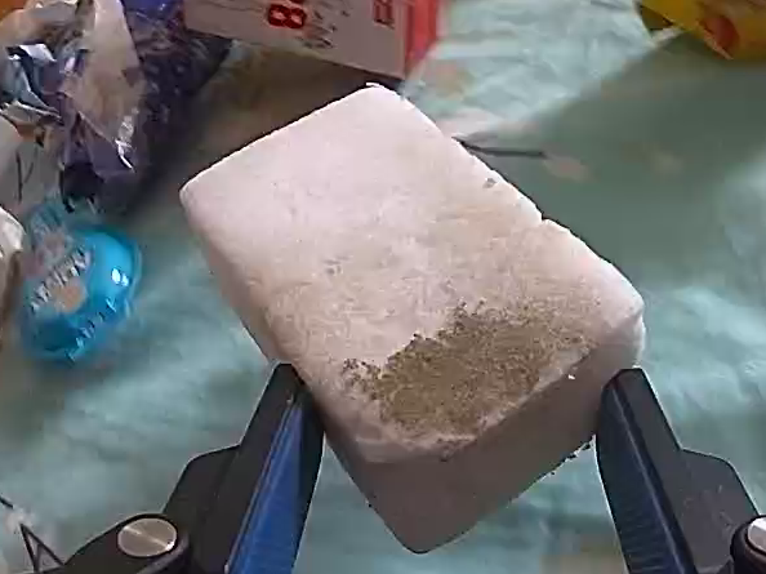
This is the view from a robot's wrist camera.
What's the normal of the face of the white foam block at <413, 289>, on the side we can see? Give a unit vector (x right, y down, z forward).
(-0.20, -0.64, -0.74)

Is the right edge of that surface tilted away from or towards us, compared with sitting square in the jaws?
towards

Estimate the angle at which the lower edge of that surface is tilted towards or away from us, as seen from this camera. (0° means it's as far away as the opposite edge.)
towards by 40°

